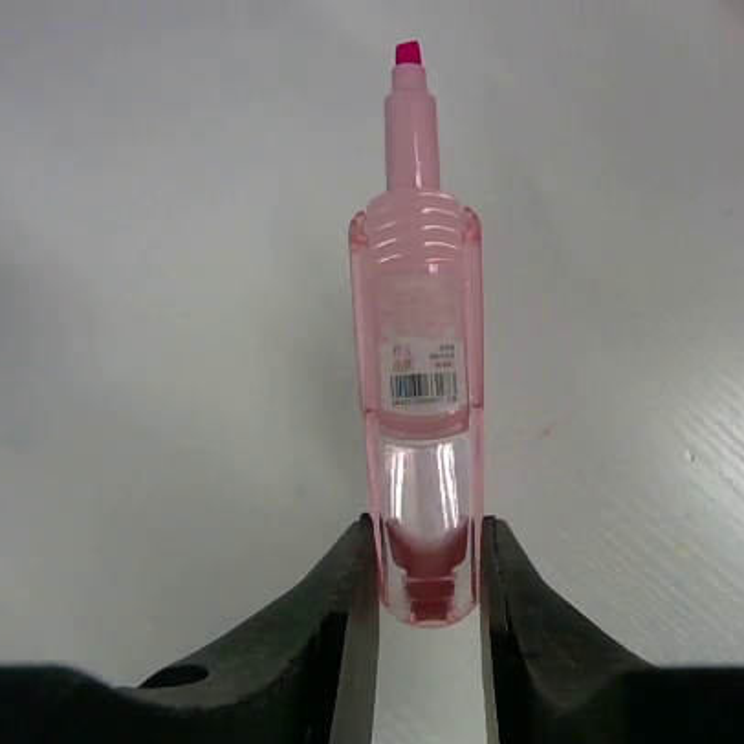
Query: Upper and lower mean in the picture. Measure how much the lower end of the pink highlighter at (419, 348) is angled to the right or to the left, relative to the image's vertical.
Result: Right by 2 degrees
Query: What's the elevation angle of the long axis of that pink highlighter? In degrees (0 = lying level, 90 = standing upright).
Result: 3 degrees
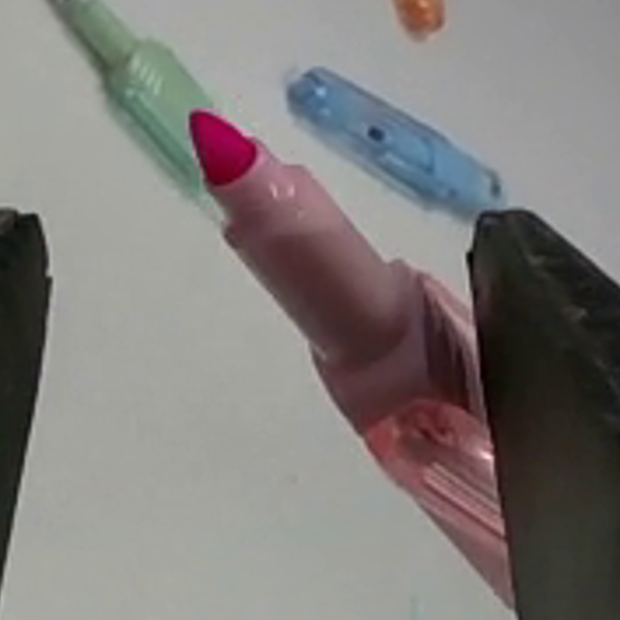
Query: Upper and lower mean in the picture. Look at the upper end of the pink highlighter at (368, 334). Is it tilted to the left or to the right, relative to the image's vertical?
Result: Left
